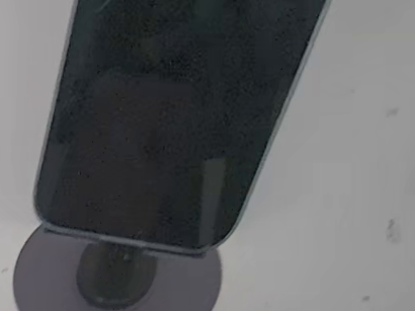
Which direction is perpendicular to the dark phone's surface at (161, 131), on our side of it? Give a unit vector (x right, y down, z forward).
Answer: (0.06, 0.21, -0.98)
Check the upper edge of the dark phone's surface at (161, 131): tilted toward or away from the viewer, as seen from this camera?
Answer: toward the viewer
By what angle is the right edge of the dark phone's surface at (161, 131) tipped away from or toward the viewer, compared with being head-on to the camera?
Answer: 1 degree away from the viewer
